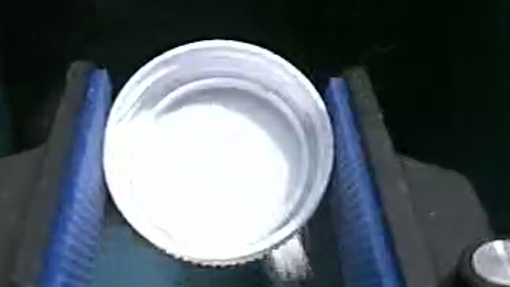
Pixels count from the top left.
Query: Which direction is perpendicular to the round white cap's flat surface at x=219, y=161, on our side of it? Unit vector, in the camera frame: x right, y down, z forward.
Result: x=0.09, y=-0.18, z=-0.98
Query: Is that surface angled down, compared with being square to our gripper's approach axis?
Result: No.
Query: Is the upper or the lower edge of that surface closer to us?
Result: The lower edge.
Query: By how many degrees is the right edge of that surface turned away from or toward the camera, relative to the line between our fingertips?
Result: 2 degrees away from the camera.
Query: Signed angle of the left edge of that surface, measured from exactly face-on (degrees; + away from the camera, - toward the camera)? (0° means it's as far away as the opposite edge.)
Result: -3
